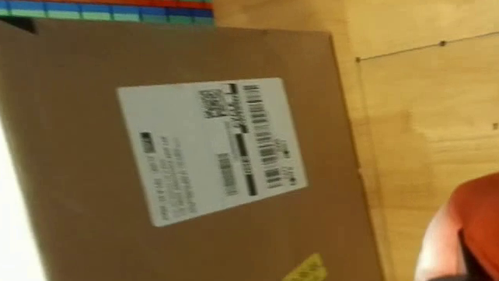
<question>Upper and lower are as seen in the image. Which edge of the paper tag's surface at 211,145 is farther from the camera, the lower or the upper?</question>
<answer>upper</answer>
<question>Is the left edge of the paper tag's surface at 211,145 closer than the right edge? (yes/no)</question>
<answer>yes</answer>
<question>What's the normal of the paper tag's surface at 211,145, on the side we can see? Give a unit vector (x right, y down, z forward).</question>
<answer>[0.60, -0.24, -0.76]</answer>
